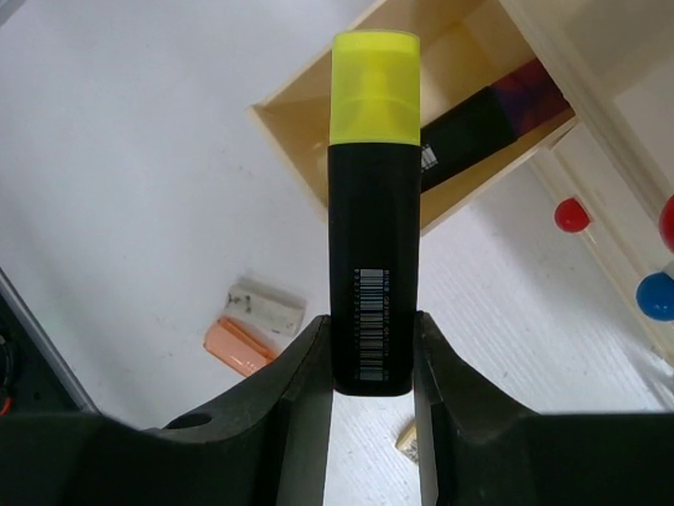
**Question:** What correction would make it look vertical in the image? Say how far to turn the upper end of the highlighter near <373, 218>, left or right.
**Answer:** Turn it left by 1°

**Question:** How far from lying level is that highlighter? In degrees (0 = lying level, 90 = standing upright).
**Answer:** 3°

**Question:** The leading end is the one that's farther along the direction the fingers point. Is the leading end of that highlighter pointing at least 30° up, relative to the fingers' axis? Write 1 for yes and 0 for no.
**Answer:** 1

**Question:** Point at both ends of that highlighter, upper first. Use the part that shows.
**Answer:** <376, 30> and <370, 396>

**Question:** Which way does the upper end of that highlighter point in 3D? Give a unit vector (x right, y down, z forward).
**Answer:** (0.01, -1.00, -0.03)

